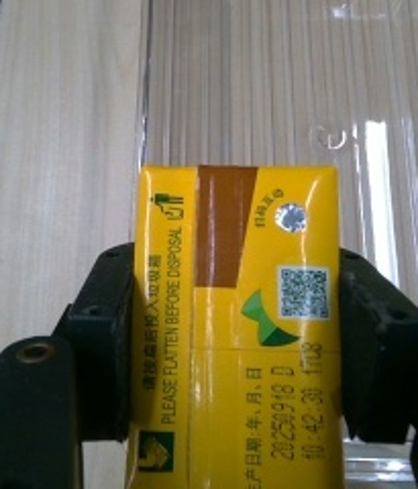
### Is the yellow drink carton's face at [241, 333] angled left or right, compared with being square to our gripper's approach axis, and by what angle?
Left by 3°.

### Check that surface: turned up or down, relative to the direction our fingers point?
Up.

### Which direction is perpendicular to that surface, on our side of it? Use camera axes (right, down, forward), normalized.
(0.02, -0.22, -0.98)

